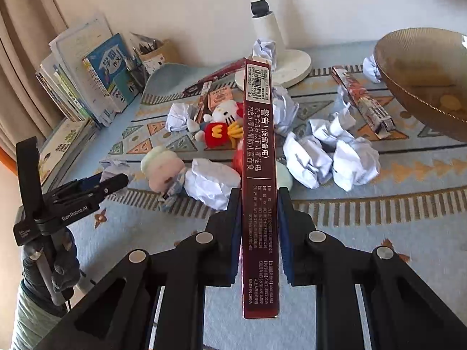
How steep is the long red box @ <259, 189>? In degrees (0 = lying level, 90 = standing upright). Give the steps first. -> Ends: lower <261, 318>; upper <257, 59>
Axis, upper to lower (right, down, forward): x=-0.03, y=0.97, z=-0.26
Up: x=-0.37, y=-0.58, z=-0.73
Result: 21 deg.
